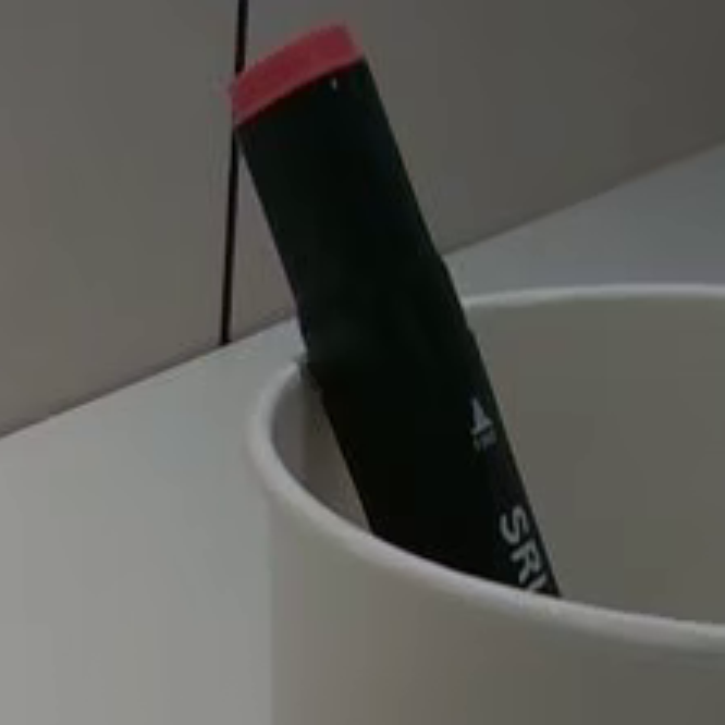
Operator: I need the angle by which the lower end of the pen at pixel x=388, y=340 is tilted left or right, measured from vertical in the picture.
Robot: right by 21 degrees
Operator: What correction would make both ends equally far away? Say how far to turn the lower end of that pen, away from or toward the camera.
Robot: turn it toward the camera by 6 degrees
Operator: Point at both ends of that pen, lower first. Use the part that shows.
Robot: x=491, y=615 and x=277, y=50
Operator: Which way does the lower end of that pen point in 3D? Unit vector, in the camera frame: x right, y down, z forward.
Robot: (0.38, 0.92, 0.10)
